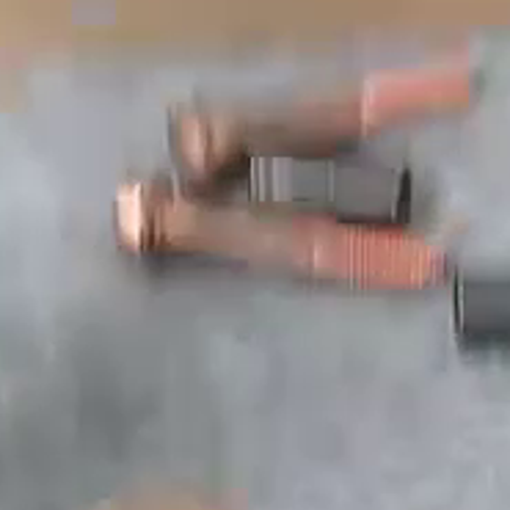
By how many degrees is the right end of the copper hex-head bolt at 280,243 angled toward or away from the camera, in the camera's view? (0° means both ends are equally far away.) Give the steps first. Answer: Ends: right 448,273; left 114,213
Axis, left to right (right, down, forward): (0.95, 0.17, -0.25)
Result: 14 degrees toward the camera
